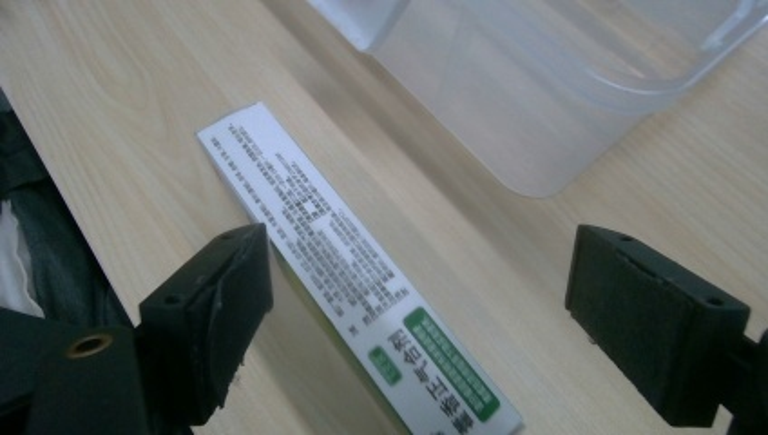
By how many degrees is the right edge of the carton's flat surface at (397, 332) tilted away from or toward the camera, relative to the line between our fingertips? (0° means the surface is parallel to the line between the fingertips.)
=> Away by 3 deg.
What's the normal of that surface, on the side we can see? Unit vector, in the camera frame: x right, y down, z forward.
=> (0.07, -0.40, -0.92)
